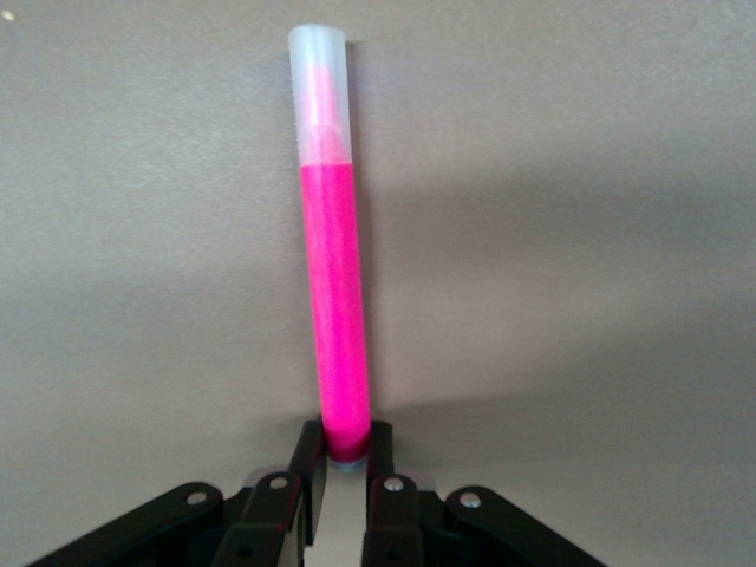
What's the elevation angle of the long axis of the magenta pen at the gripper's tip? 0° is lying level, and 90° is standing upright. 0°
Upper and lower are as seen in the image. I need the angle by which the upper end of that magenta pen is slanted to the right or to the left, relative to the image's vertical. left by 5°
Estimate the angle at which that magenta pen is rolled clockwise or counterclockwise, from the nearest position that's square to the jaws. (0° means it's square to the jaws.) CCW by 3°
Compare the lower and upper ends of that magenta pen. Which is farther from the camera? lower
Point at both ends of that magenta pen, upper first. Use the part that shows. (312, 25) and (352, 464)
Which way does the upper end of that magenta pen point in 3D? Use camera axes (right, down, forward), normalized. (-0.07, -0.97, -0.21)
